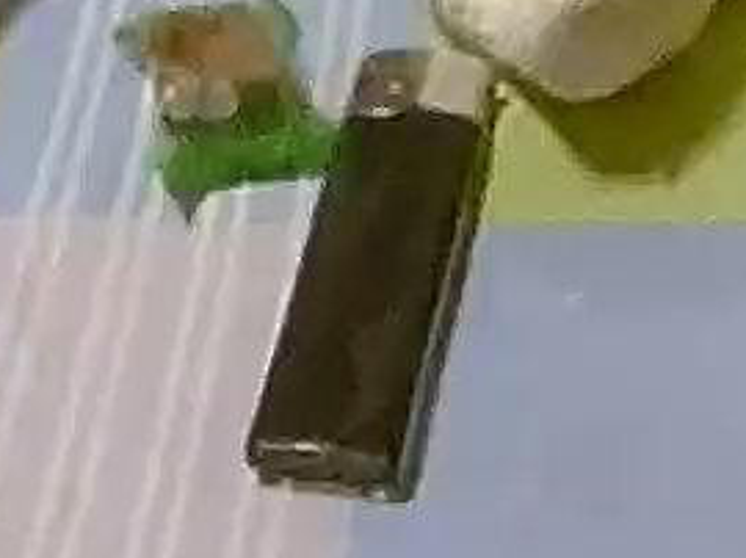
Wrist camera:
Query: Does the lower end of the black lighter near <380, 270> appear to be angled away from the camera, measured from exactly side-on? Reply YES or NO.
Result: NO
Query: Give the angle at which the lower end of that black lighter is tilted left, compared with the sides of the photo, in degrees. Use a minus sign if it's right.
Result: 14
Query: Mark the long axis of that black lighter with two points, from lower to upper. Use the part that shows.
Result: <323, 493> and <436, 46>
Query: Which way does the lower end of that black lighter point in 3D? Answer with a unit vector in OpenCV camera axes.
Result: (-0.19, 0.76, -0.62)
